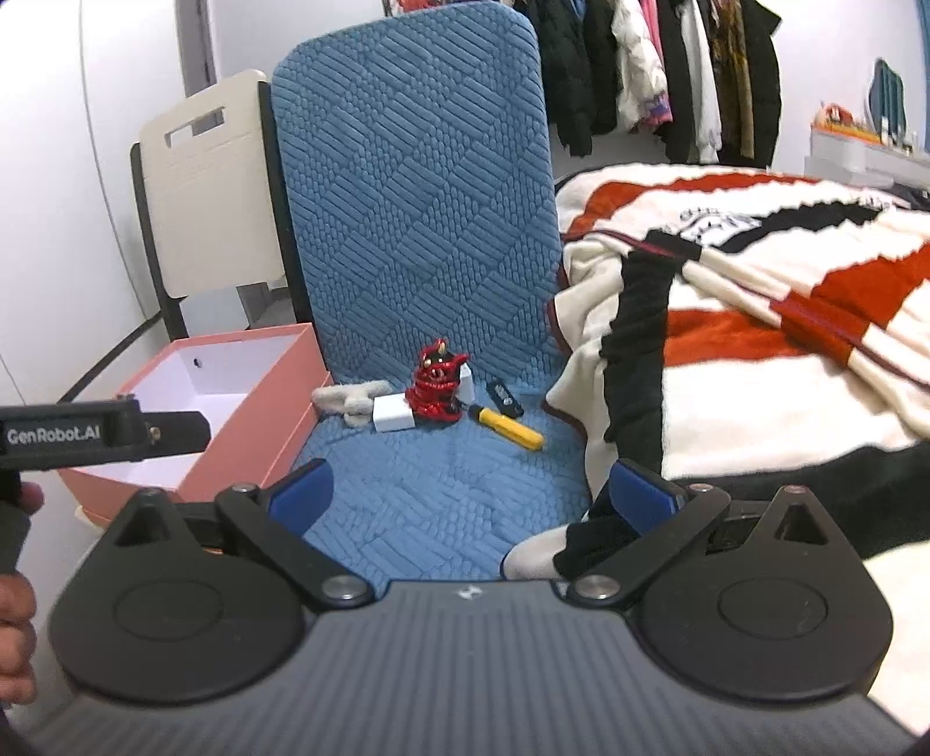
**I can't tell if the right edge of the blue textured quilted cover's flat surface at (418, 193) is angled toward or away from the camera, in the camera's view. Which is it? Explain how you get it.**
Normal (right, down, forward): [-0.11, 0.46, -0.88]
Result: Toward the camera.

